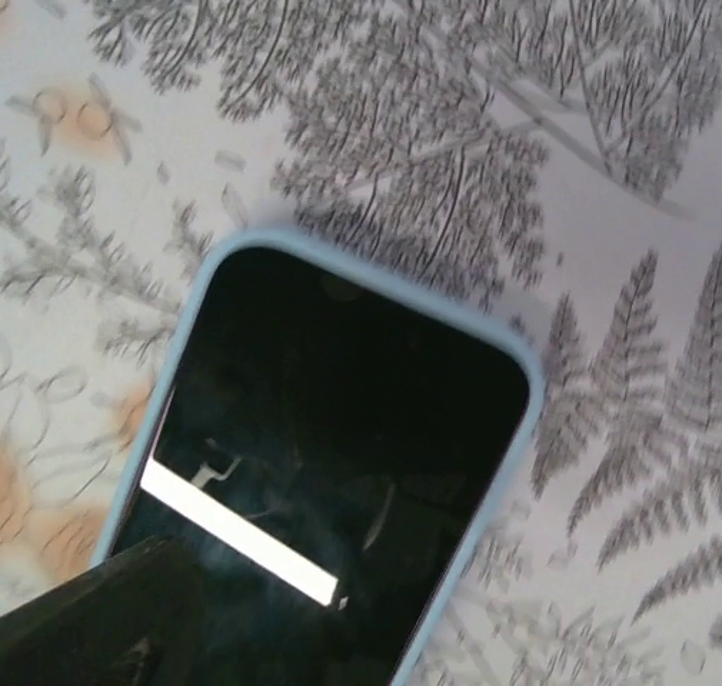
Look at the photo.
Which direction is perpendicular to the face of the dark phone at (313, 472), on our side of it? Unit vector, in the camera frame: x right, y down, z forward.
x=-0.19, y=0.23, z=-0.95

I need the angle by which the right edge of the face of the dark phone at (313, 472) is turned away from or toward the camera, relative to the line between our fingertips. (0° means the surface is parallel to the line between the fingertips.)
2° away.

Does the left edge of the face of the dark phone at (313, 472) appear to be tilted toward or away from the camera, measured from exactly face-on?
Away.

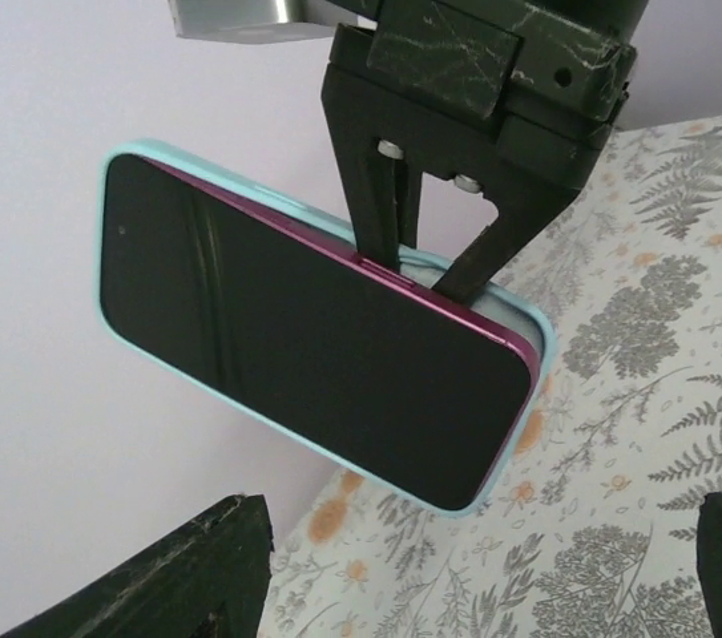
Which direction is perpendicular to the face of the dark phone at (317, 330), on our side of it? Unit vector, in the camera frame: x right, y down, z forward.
x=-0.43, y=0.38, z=-0.82

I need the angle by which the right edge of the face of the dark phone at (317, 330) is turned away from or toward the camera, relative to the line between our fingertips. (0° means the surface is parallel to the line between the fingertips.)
15° toward.

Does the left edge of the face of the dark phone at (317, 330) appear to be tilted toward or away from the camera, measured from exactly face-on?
Away.

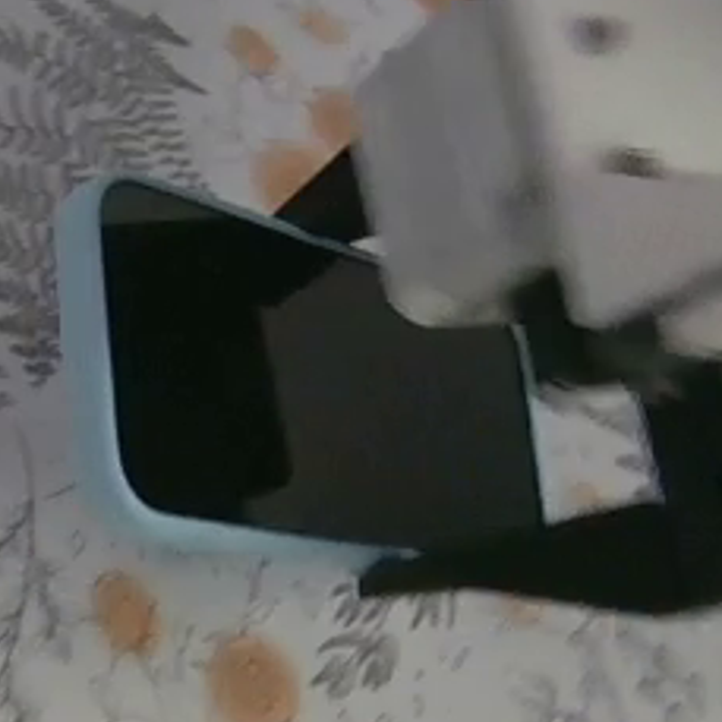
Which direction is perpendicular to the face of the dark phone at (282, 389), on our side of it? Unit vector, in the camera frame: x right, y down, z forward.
x=0.72, y=-0.34, z=-0.61

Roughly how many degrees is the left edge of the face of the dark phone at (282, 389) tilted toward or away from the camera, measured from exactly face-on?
47° toward.

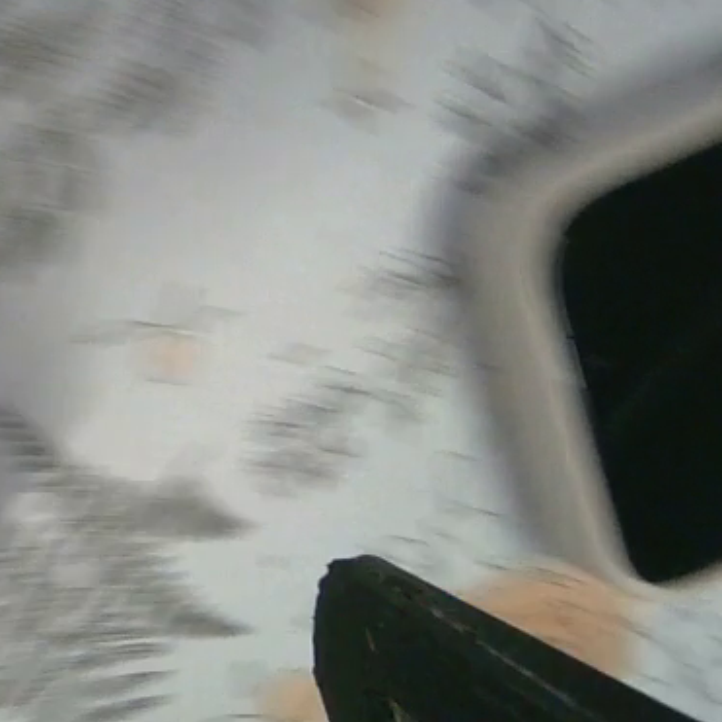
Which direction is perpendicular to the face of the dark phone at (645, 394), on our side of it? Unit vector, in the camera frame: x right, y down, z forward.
x=0.53, y=0.21, z=-0.82

